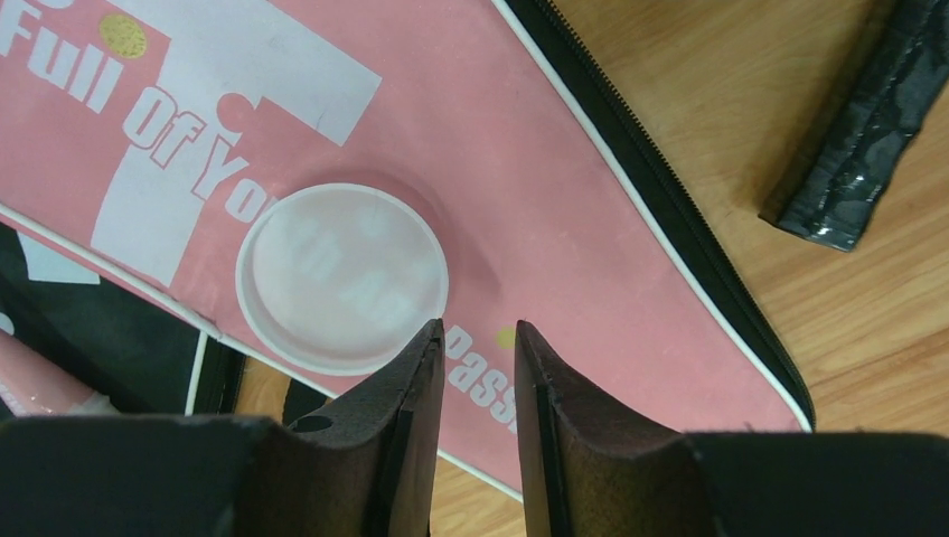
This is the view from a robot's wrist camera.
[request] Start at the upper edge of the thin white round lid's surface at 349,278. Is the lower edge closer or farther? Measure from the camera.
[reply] Farther.
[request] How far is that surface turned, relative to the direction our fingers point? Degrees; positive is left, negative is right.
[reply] -2
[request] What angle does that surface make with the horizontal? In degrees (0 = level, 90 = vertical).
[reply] 1 degree.
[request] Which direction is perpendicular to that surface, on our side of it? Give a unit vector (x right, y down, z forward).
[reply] (0.01, 0.36, -0.93)
